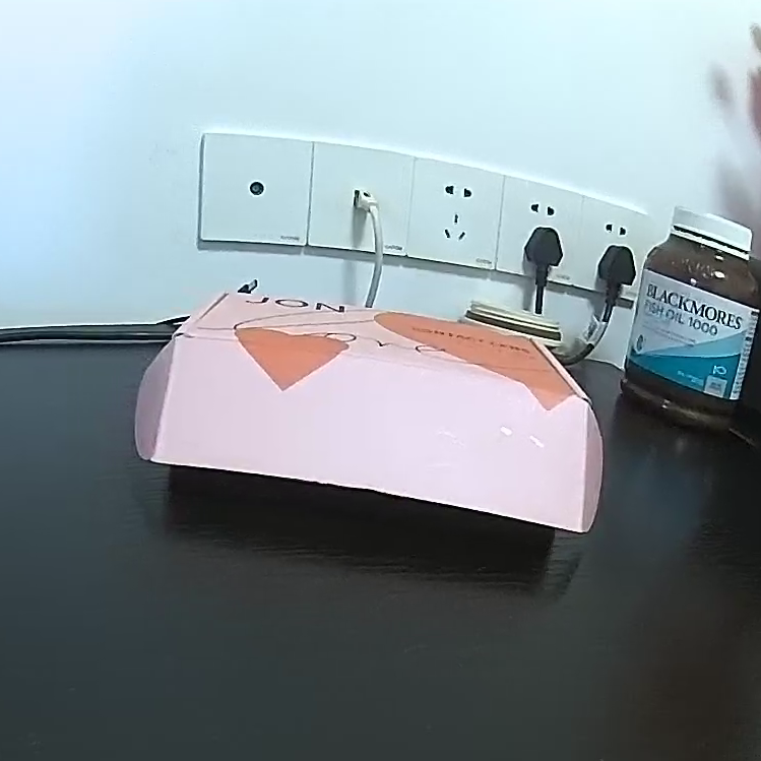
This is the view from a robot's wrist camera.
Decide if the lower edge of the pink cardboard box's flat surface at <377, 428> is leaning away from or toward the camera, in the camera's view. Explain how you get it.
Normal (right, down, forward): (0.11, -0.36, -0.93)
Result: Toward
